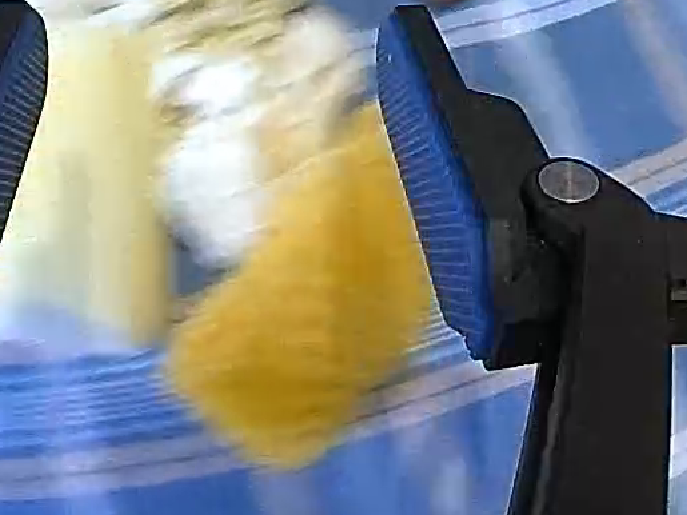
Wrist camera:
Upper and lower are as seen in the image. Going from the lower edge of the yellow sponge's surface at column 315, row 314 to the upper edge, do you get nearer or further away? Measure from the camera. nearer
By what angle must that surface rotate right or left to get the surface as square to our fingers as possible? turn it 29° left
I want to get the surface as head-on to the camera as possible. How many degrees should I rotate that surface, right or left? turn it 35° left
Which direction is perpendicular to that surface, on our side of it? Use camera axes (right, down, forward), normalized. (0.57, 0.25, -0.78)
